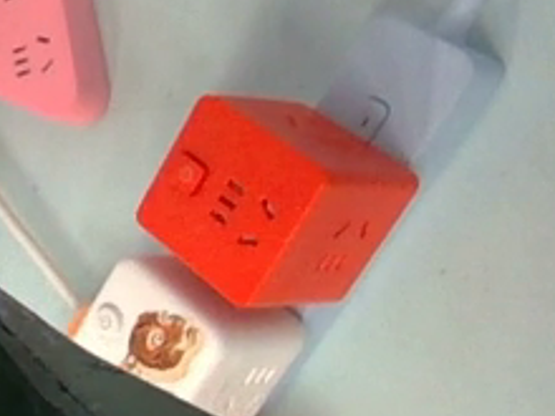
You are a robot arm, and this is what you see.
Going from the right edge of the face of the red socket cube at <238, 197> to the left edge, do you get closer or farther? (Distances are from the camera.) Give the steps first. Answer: Normal (right, down, forward): x=-0.52, y=-0.04, z=-0.85
Result: Farther
